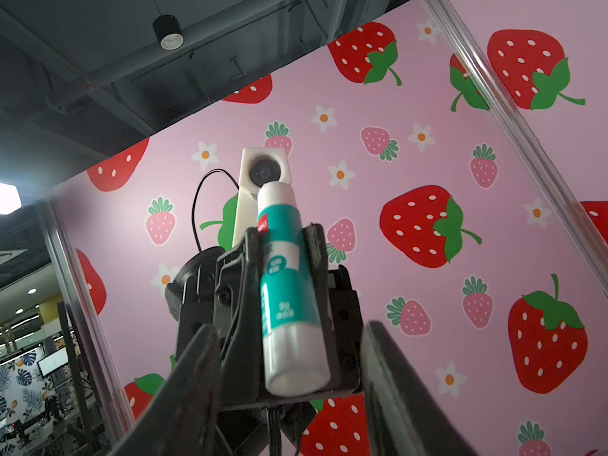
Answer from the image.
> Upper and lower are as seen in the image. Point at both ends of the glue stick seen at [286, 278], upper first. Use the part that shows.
[276, 181] and [298, 396]
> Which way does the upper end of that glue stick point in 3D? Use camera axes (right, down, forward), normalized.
(-0.13, -0.75, 0.65)
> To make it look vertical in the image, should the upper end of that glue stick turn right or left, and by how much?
turn it 6° right
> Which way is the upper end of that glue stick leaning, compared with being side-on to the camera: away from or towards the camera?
away from the camera
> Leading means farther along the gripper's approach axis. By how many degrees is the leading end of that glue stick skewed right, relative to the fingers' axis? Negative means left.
-6
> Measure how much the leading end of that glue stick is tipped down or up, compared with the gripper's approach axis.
11° up
